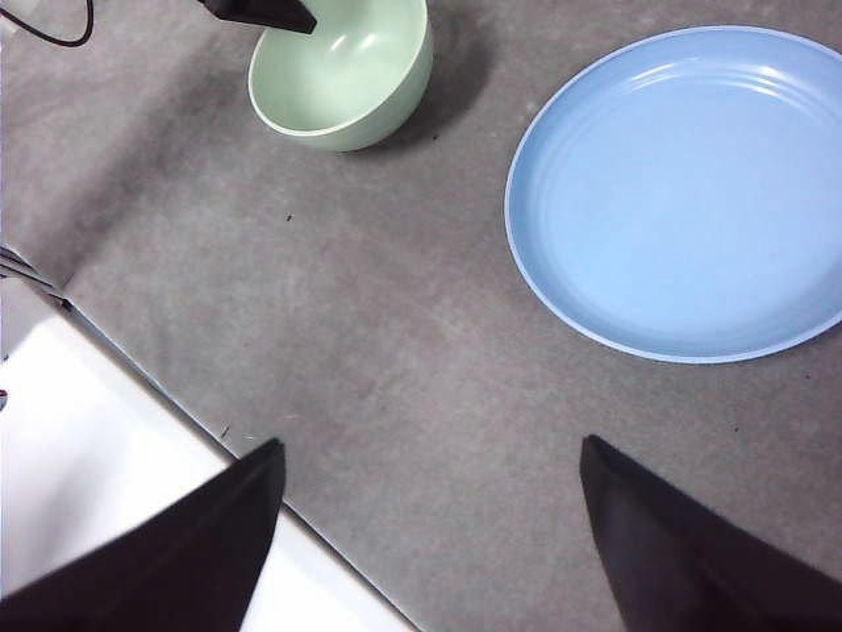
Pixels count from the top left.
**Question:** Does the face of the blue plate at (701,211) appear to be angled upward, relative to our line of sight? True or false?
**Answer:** True

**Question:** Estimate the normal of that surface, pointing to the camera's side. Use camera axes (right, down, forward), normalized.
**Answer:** [-0.36, -0.32, -0.88]

